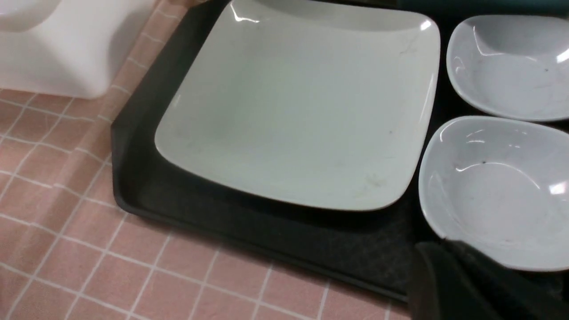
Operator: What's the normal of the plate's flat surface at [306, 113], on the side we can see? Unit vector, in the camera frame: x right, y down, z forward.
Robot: [-0.13, -0.51, -0.85]
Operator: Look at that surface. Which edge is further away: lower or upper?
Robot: upper
